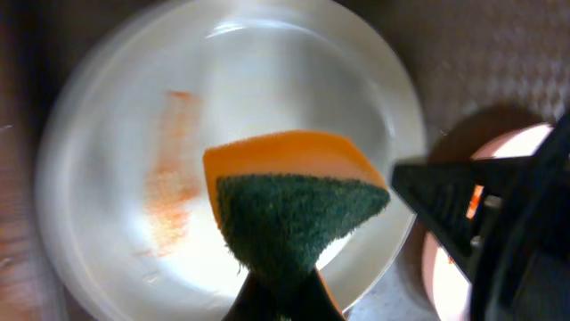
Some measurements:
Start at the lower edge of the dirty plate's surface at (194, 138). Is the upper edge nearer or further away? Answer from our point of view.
nearer
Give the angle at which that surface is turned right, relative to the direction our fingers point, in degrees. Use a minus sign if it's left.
21
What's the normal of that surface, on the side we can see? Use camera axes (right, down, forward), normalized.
x=0.35, y=0.22, z=-0.91
